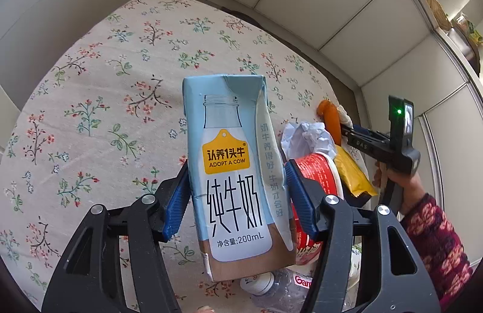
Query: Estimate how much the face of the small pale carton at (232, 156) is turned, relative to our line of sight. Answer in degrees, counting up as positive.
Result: 3
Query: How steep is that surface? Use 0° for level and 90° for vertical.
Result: 16 degrees
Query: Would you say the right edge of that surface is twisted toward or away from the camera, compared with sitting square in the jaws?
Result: Away from the camera
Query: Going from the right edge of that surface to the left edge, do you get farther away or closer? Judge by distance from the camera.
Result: Closer
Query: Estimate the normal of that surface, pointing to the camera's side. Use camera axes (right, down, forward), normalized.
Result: (0.23, -0.05, -0.97)
